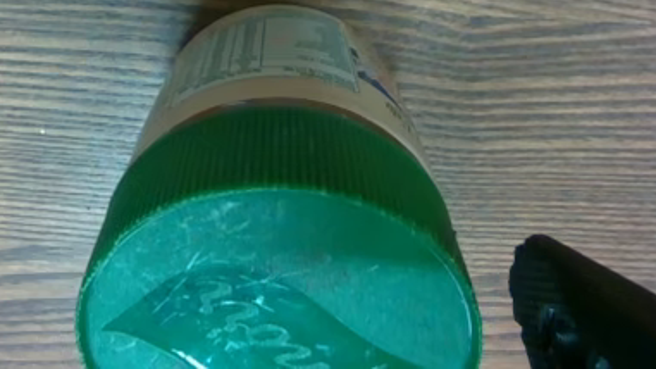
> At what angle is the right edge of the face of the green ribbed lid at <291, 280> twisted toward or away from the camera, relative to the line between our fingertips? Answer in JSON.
{"direction": "toward", "degrees": 3}
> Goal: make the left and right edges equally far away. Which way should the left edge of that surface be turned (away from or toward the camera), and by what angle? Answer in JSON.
{"turn": "away", "degrees": 1}
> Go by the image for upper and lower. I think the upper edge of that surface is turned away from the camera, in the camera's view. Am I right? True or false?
false
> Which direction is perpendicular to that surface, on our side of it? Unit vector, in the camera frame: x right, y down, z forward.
(0.07, 0.39, -0.92)
